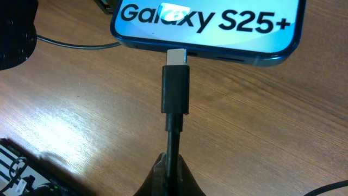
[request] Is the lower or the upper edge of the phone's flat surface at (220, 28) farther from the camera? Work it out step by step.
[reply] Normal (right, down, forward): x=-0.20, y=-0.19, z=-0.96
Result: the upper edge
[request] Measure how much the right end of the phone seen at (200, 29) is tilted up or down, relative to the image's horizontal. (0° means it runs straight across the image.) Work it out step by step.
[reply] Ends: right (301, 36); left (110, 23)
Result: 4 degrees down
